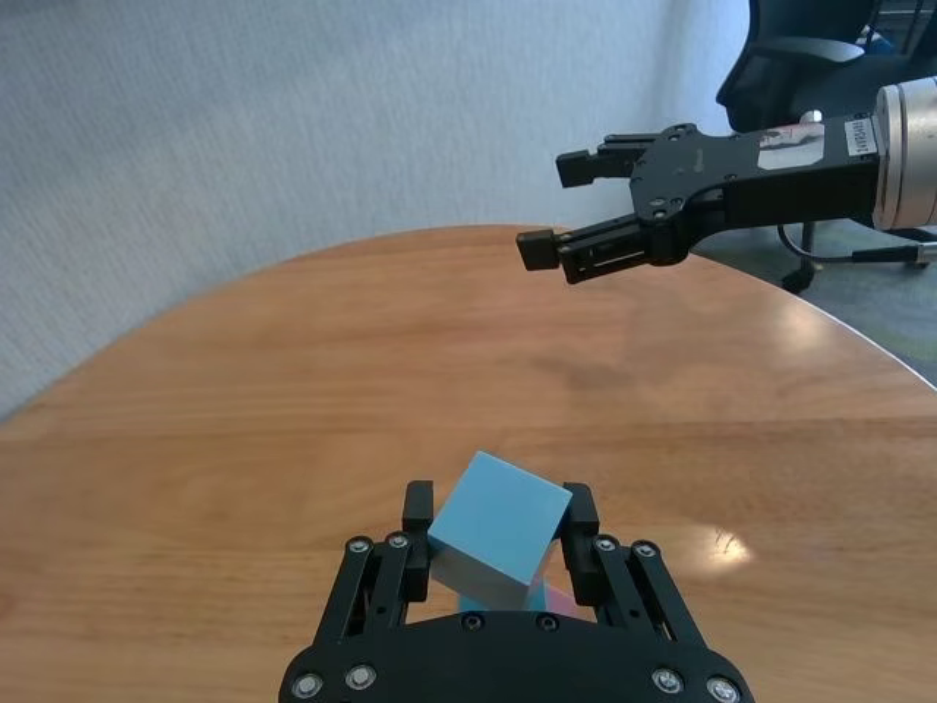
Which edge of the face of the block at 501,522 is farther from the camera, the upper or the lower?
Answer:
upper
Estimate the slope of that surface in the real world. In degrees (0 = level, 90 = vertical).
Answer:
10 deg
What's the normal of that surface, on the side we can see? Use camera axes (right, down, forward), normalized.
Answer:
[0.04, -0.71, -0.70]
